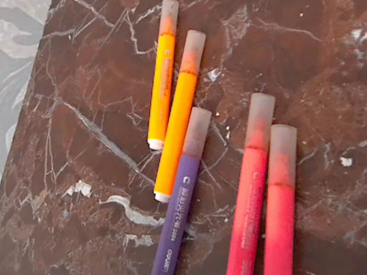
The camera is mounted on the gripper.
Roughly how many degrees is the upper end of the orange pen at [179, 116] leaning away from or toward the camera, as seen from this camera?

13° away

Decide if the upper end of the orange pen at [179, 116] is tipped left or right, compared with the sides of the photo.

right

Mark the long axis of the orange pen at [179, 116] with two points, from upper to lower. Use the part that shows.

[197, 31] and [161, 201]

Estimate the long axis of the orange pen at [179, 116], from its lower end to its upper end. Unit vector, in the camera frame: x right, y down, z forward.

x=0.22, y=-0.96, z=0.17

